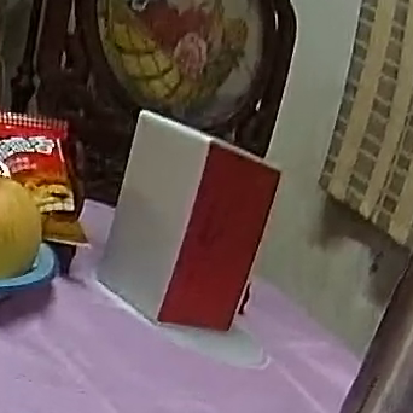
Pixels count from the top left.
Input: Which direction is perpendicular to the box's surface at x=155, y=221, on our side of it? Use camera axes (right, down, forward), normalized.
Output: [-0.63, -0.13, -0.77]
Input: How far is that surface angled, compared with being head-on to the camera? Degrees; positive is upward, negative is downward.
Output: 9
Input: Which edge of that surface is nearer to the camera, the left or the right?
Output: right
